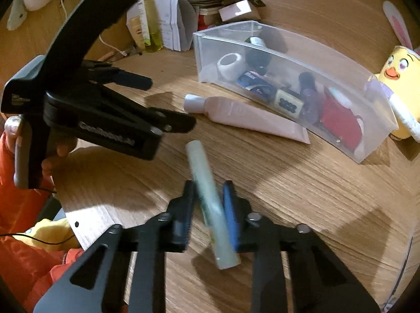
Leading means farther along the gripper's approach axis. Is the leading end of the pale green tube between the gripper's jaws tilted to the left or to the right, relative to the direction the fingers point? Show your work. Ends: upper (193, 140); lower (229, 268)
Axis, lower to upper (right, down, forward): x=-0.25, y=-0.81, z=0.53
Fingers: x=-0.02, y=-0.32, z=0.95
Result: left
